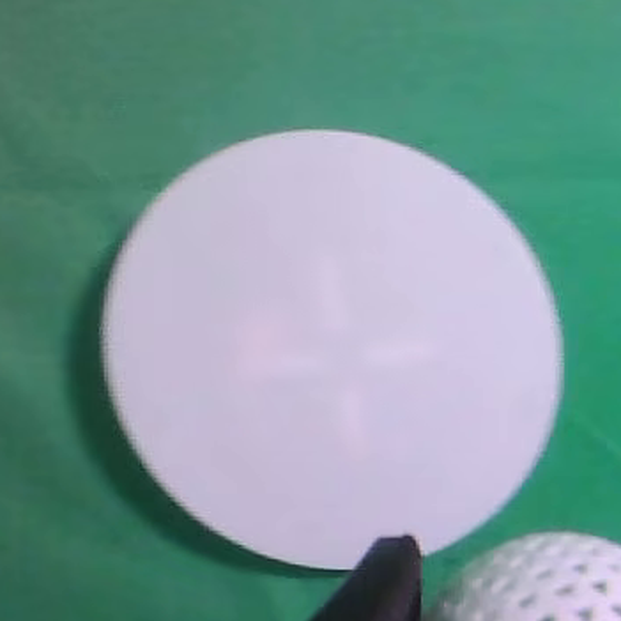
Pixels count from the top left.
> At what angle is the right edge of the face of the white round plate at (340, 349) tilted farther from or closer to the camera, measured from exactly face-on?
11° closer to the camera
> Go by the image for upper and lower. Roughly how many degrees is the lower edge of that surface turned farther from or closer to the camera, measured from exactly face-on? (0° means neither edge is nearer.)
6° farther from the camera
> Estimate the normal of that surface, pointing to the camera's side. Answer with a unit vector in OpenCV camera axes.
[-0.22, 0.05, -0.97]
